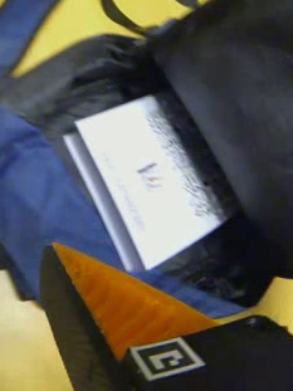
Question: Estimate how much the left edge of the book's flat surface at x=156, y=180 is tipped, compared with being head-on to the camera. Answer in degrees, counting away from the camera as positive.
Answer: -32

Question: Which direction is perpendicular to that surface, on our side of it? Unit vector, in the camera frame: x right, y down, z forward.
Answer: x=0.50, y=-0.13, z=-0.86

